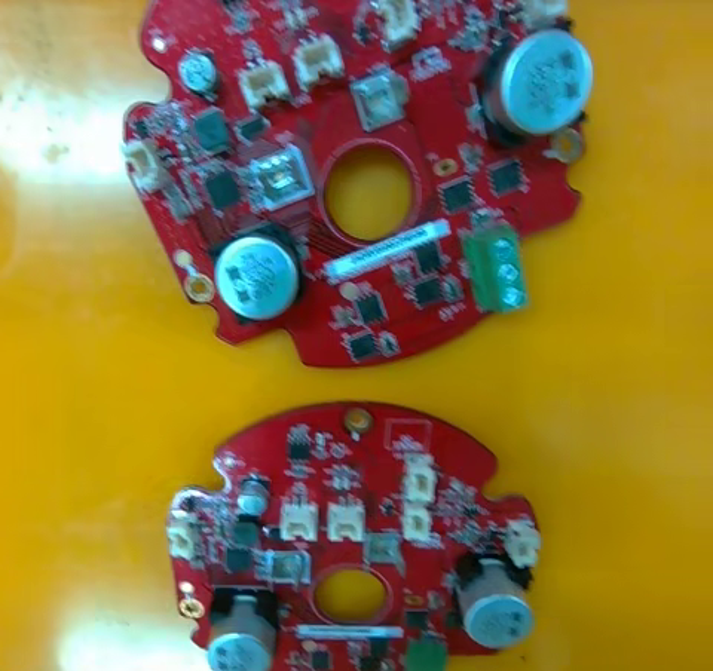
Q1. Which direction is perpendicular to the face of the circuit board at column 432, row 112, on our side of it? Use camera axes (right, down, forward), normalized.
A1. x=0.07, y=0.25, z=-0.97

